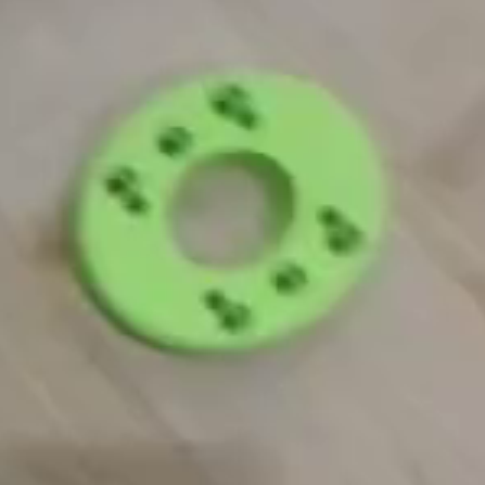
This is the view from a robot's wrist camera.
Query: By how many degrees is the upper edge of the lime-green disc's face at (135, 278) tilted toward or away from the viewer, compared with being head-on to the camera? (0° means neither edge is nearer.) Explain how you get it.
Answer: Normal (right, down, forward): x=0.31, y=-0.14, z=-0.94
Result: Away by 7°.
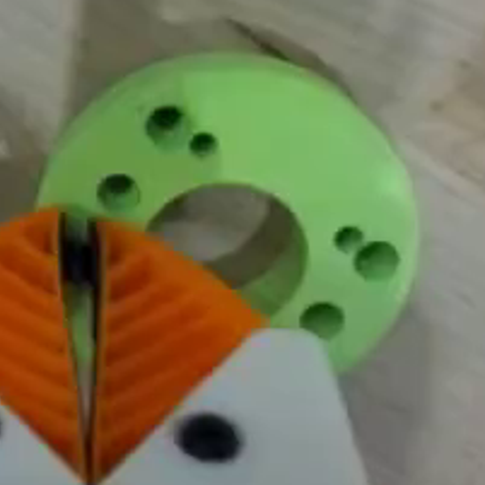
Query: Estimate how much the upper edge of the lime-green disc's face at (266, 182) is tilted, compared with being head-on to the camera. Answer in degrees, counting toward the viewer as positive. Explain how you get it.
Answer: Normal (right, down, forward): x=0.14, y=0.43, z=-0.89
Result: 22
